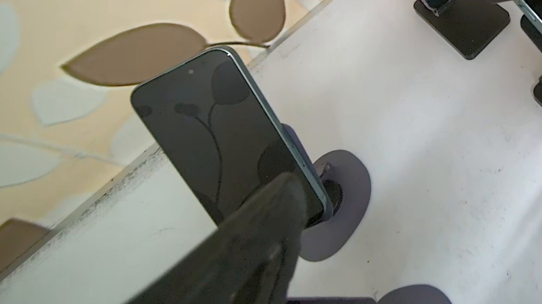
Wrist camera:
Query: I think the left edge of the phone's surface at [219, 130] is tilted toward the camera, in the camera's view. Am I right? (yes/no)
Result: no
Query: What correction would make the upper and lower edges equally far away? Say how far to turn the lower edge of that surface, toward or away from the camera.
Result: turn it 27° toward the camera
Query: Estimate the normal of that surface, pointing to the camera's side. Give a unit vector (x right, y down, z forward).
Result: (-0.28, 0.48, -0.84)
